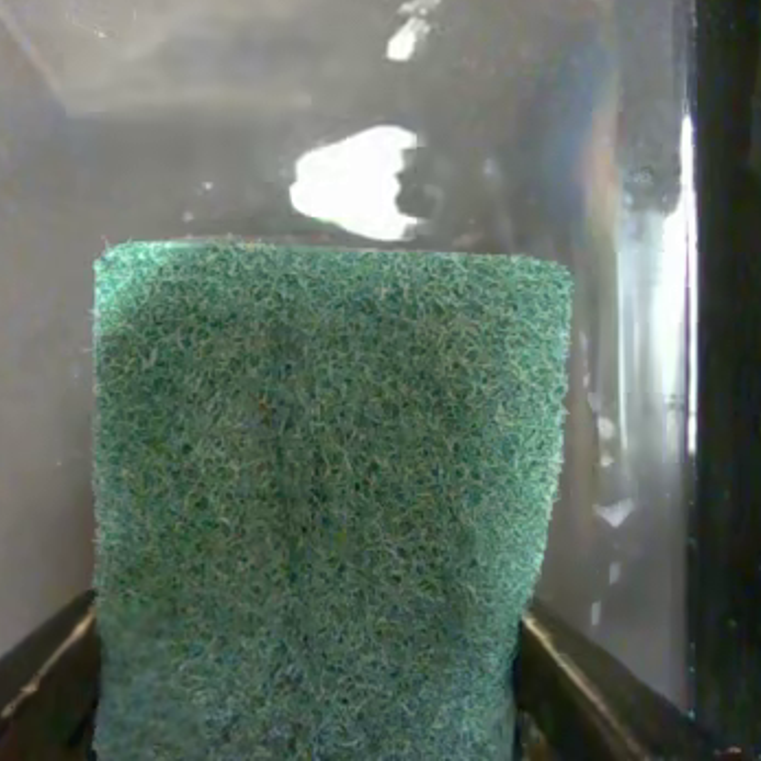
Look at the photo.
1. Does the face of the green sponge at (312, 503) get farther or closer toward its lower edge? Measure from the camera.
farther
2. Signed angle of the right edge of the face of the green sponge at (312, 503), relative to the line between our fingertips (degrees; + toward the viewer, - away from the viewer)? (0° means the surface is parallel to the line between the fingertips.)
0
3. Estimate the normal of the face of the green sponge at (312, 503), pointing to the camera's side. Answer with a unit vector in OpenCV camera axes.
(0.10, 0.08, -0.99)
